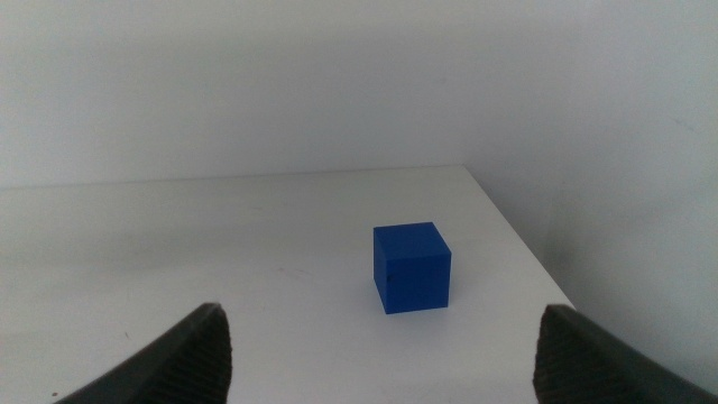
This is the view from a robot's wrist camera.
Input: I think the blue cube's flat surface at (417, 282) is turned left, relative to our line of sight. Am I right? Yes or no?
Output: no
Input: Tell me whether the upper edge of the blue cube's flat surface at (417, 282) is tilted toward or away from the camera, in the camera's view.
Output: toward the camera
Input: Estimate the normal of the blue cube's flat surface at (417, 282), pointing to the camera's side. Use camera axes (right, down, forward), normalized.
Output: [0.15, 0.45, -0.88]
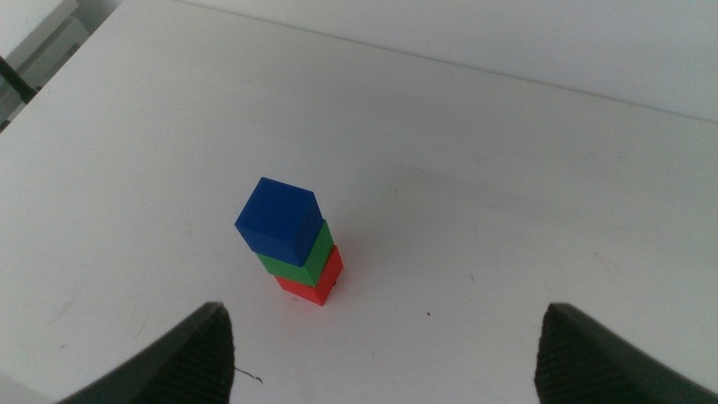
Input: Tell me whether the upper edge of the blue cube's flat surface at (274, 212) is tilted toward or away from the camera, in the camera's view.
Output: away from the camera
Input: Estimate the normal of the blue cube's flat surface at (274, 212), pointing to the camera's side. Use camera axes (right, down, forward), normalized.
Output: [-0.08, -0.42, -0.90]
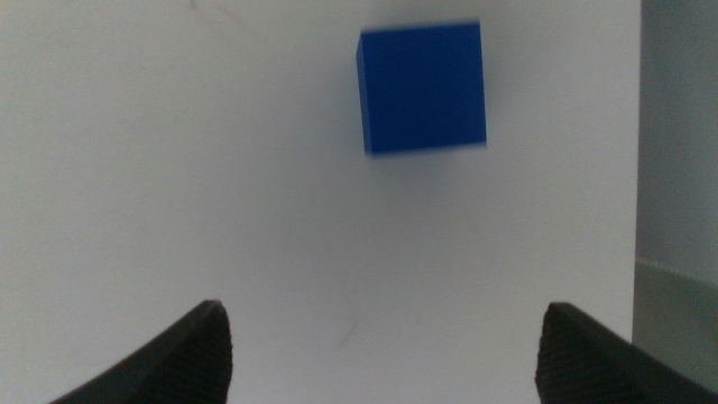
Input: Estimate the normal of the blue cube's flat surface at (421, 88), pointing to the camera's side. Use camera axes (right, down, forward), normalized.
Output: [0.04, 0.09, -1.00]
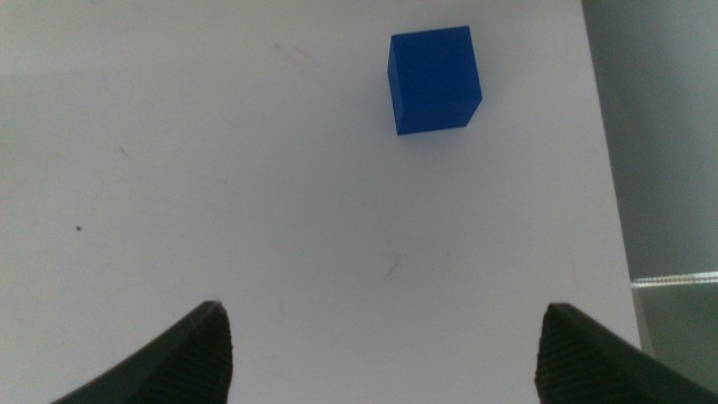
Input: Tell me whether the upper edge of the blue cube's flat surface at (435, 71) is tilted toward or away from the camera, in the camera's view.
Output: away from the camera
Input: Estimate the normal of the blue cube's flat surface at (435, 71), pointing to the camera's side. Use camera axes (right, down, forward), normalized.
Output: [-0.04, -0.21, -0.98]
